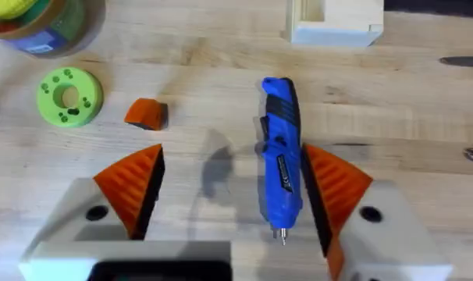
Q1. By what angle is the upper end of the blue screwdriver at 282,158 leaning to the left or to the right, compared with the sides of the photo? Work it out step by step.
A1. Ends: upper 281,76; lower 282,244
Result: 0 degrees

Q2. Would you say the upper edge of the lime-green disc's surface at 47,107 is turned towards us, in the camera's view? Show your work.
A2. Normal (right, down, forward): x=0.02, y=-0.08, z=-1.00
Result: No

